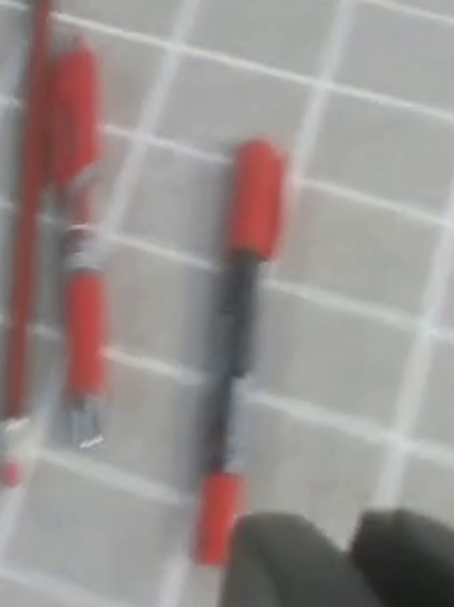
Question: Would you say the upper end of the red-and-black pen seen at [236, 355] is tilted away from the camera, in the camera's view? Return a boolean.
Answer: true

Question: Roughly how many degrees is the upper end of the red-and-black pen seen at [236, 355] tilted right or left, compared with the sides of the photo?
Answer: 7 deg right

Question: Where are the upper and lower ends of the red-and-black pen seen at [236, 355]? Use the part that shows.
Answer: [263, 142] and [210, 565]

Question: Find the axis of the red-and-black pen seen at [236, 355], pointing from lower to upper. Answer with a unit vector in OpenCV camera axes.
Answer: (0.10, -0.89, 0.45)

